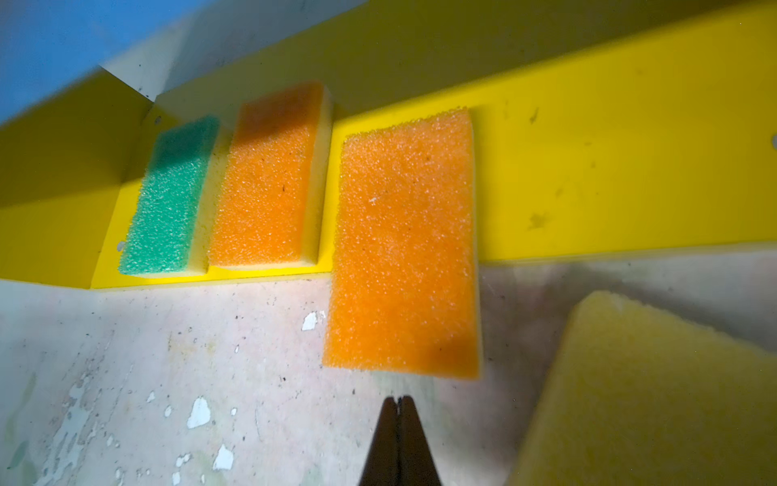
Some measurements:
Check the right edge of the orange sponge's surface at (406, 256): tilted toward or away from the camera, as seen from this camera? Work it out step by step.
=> Normal (right, down, forward): [-0.36, -0.31, -0.88]
Result: Toward.
